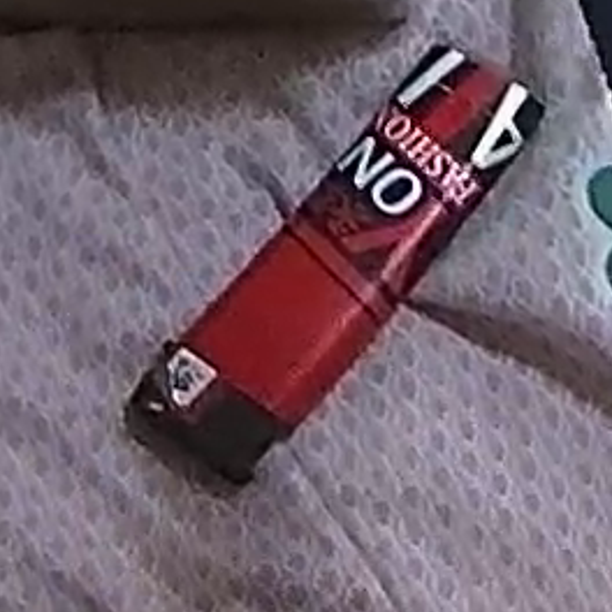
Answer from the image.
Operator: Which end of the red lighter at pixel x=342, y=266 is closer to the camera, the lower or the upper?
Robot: The lower end.
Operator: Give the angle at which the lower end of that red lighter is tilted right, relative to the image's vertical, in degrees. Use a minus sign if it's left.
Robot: -40
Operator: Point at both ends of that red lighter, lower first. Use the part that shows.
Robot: x=175, y=456 and x=499, y=66
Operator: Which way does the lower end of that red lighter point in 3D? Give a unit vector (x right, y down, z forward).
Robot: x=-0.61, y=0.78, z=-0.12
